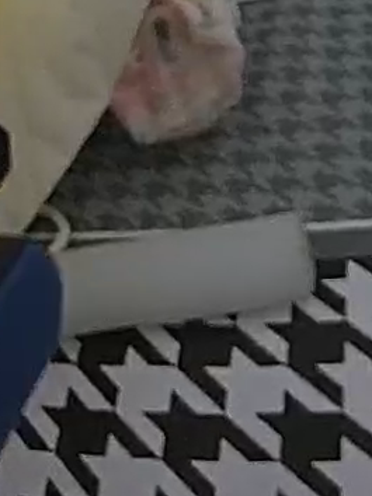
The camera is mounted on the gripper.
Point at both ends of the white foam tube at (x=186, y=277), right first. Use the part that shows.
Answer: (x=314, y=258) and (x=58, y=291)
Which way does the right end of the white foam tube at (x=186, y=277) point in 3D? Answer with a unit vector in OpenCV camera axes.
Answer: x=0.95, y=-0.14, z=-0.29
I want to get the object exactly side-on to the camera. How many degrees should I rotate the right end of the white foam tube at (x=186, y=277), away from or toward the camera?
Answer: Turn it away from the camera by 18 degrees.
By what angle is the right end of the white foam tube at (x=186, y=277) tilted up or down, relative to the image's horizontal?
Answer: Up by 7 degrees.
